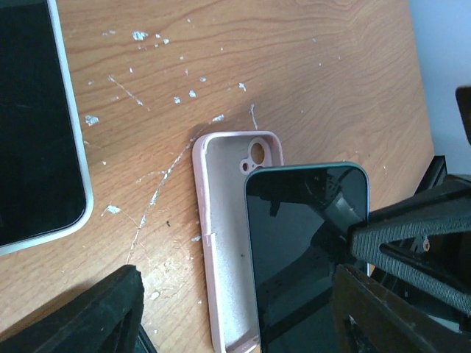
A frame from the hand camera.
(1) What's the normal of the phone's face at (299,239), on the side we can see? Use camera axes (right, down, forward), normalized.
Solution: (-0.10, 0.20, -0.98)
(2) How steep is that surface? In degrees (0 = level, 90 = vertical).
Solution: 49°
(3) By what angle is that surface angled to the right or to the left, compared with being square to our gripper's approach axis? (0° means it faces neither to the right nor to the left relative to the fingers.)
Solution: 5° left
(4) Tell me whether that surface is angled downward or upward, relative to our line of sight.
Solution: down
